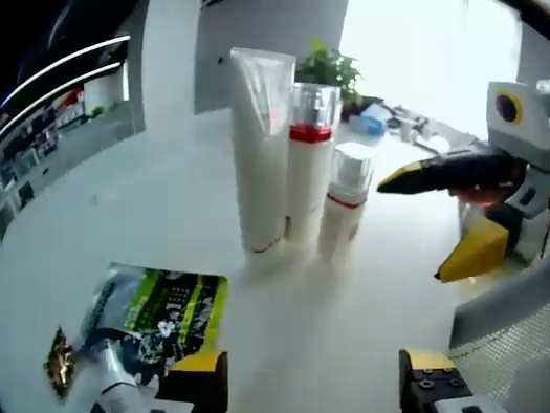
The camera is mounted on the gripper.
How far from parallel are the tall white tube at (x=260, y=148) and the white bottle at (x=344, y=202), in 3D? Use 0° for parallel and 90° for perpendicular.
3°
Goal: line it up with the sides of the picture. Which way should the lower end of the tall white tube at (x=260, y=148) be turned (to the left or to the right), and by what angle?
turn it to the right by 1°
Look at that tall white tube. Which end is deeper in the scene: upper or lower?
the lower end
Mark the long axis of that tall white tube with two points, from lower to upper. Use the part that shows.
(x=263, y=252) and (x=265, y=47)
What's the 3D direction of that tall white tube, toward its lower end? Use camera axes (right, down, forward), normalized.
[0.00, 0.86, 0.51]
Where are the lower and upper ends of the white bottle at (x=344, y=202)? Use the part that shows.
(x=329, y=261) and (x=358, y=143)
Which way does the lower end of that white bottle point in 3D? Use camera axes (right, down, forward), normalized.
[-0.05, 0.88, 0.48]
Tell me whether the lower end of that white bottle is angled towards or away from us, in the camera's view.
away from us
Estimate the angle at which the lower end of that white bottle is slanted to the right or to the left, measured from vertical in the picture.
to the left by 14°
